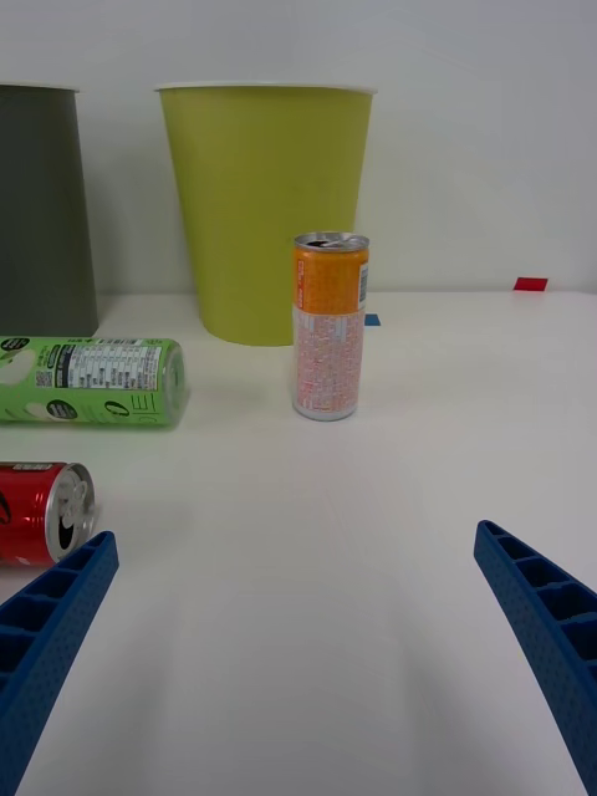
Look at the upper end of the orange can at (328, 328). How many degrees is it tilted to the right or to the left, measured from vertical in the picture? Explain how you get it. Ends: upper (332, 231); lower (324, 420)
Result: 2° right
